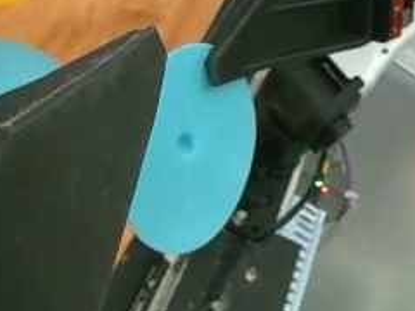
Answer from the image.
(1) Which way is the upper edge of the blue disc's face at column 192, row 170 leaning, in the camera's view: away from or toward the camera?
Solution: toward the camera
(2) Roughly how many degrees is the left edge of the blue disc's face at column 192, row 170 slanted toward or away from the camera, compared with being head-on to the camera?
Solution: 48° toward the camera
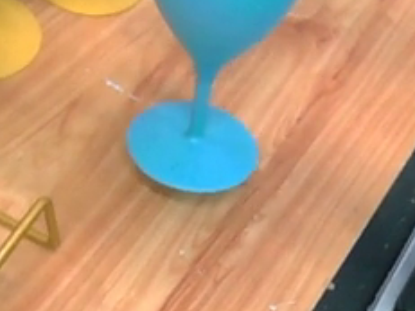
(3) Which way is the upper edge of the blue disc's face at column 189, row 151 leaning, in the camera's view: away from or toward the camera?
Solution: away from the camera
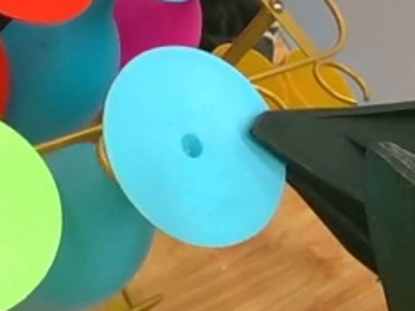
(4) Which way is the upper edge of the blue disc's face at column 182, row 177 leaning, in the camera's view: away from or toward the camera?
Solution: away from the camera
